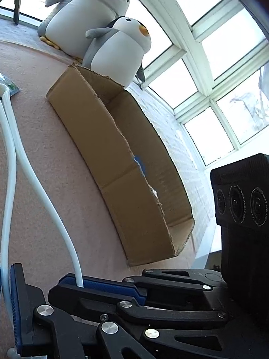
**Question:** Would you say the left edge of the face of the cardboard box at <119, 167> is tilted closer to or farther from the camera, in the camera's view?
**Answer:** Farther.

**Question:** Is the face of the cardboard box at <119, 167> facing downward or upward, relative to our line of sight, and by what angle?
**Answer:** Down by 8 degrees.

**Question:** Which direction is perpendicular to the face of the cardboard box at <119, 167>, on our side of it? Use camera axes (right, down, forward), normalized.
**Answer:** [-0.43, 0.15, -0.89]

